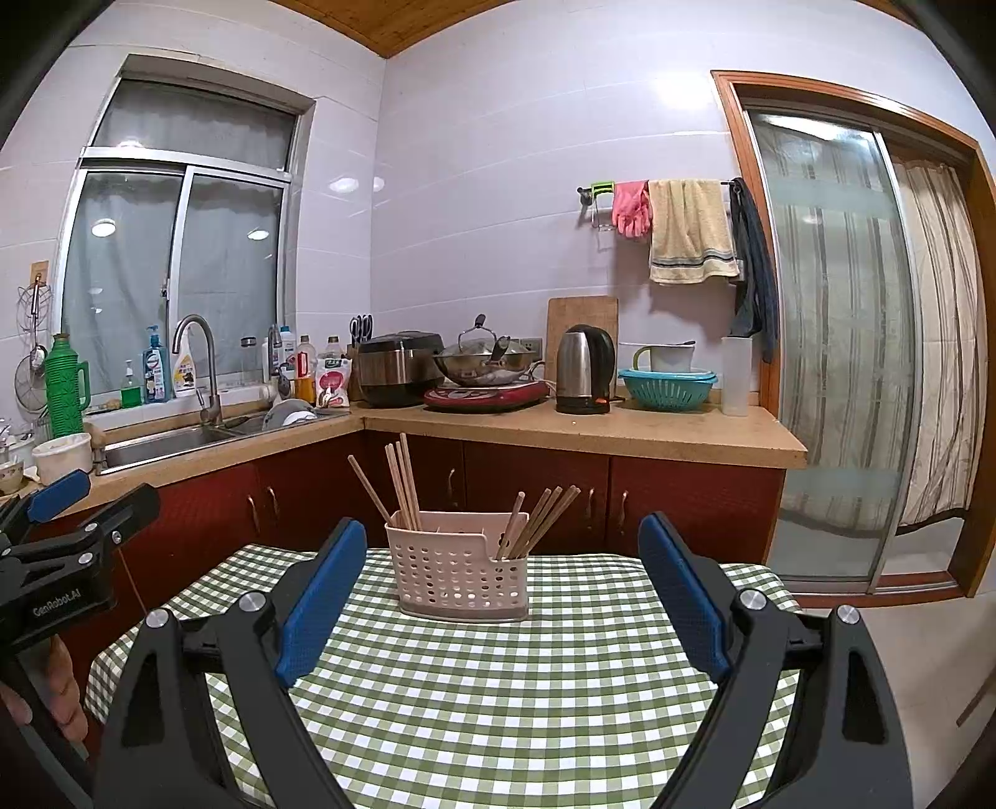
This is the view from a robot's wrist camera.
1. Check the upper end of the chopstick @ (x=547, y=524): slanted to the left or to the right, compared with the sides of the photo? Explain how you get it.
Ends: upper (x=576, y=486); lower (x=516, y=561)
Result: right
